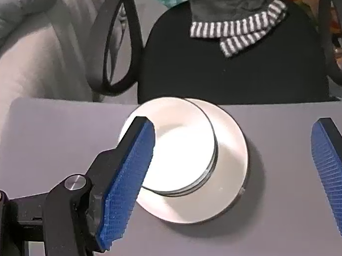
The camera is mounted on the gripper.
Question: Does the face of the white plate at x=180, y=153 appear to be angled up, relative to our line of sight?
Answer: Yep.

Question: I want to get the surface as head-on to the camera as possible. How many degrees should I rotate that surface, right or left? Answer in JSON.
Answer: {"turn": "right", "degrees": 15}

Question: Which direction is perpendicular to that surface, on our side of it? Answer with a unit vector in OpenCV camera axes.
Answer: x=-0.28, y=-0.25, z=-0.93

